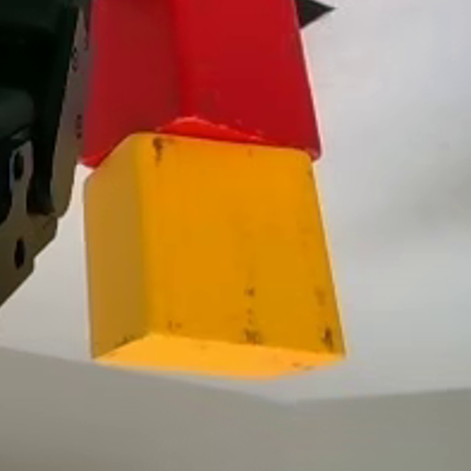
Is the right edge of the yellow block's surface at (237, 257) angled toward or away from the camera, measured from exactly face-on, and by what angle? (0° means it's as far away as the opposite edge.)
away by 24°
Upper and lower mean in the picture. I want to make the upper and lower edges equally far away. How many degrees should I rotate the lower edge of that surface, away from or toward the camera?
turn it away from the camera by 16°
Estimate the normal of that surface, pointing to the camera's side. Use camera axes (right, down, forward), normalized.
(0.40, -0.27, -0.88)
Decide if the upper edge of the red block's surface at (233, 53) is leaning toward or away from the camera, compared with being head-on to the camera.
away
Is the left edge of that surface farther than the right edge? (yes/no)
no
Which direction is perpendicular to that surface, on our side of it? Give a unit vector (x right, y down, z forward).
(0.69, -0.24, -0.68)
